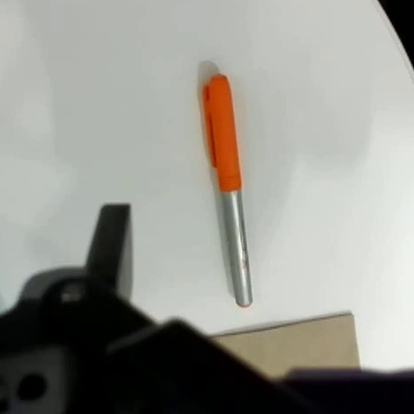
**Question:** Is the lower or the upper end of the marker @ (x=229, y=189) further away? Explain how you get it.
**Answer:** Ends: lower (x=244, y=306); upper (x=214, y=75)
Axis, upper to lower (right, down, forward): (0.13, 0.87, 0.48)
Result: Lower.

